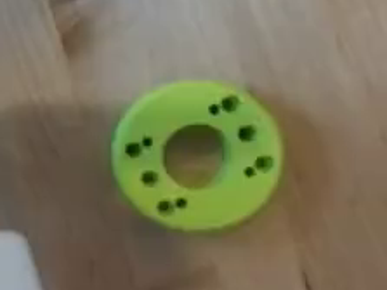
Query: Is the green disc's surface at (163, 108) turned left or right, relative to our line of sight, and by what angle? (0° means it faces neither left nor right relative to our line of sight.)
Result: 12° right
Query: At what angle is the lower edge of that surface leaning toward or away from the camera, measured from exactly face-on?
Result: 4° toward
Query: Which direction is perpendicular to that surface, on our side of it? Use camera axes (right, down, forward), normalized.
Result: (0.25, -0.01, -0.97)
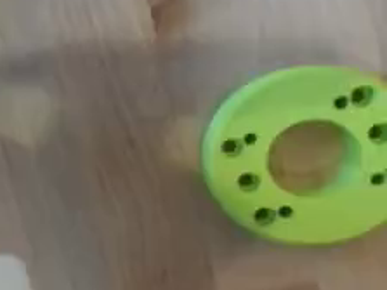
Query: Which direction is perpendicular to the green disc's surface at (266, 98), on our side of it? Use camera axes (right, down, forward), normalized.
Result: (0.19, 0.05, -0.98)
